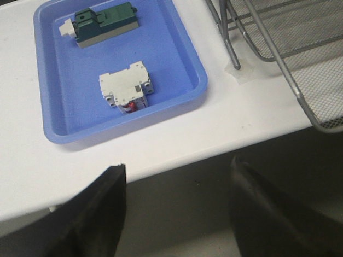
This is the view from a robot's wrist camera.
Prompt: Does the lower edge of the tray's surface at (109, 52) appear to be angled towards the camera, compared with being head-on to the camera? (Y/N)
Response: Y

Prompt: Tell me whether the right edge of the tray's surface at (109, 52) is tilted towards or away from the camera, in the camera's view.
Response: Towards the camera.

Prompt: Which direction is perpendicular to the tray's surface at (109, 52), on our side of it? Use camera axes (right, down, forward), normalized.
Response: (-0.15, -0.40, -0.90)

